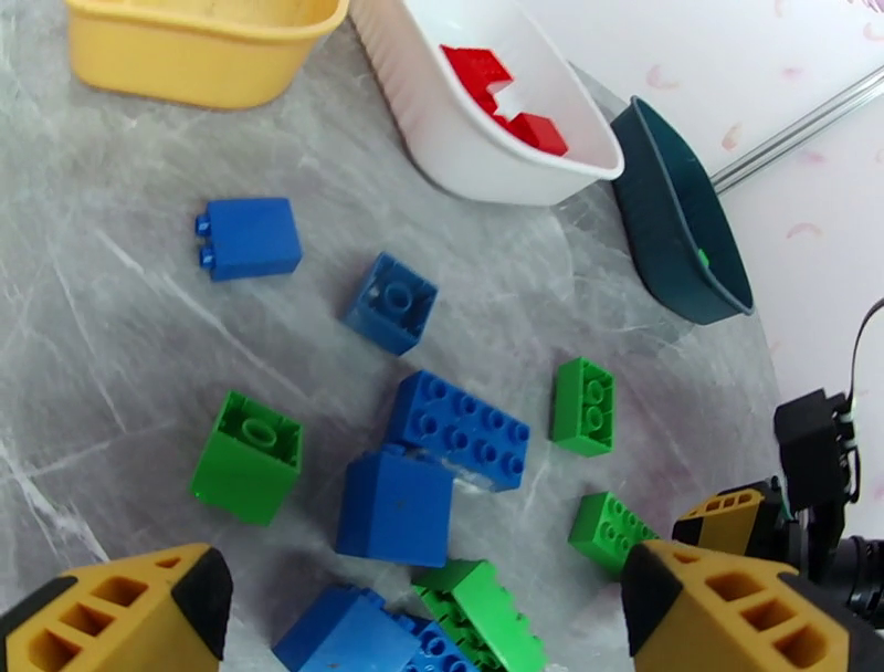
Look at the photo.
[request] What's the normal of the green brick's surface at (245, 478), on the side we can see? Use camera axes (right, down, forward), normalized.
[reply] [0.31, 0.23, -0.92]
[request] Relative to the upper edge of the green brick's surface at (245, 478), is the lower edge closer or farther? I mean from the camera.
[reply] Farther.
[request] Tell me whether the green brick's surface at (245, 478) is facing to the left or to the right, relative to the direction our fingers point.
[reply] Right.
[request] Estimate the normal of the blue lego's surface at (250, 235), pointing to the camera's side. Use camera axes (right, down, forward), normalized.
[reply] [0.54, -0.34, -0.77]
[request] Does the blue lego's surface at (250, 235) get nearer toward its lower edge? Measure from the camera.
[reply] Yes.
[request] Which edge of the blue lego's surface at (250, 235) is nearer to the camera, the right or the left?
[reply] Left.
